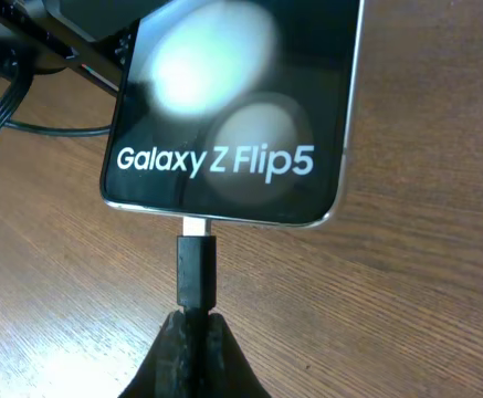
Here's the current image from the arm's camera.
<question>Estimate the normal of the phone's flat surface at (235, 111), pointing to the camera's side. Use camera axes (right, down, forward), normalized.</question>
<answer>x=-0.35, y=-0.19, z=-0.92</answer>
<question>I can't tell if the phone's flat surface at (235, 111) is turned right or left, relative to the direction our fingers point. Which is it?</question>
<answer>Left.</answer>
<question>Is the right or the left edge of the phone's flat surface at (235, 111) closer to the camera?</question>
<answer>Right.</answer>
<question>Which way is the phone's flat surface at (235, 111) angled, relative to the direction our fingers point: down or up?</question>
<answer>Up.</answer>
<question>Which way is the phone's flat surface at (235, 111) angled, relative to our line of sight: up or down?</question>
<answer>Up.</answer>
